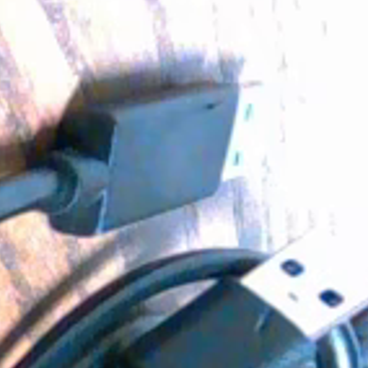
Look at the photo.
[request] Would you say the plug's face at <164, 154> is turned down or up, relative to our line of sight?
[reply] Down.
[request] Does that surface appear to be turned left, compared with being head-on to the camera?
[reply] No.
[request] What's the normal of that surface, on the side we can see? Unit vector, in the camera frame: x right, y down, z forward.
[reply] x=0.88, y=0.29, z=-0.37
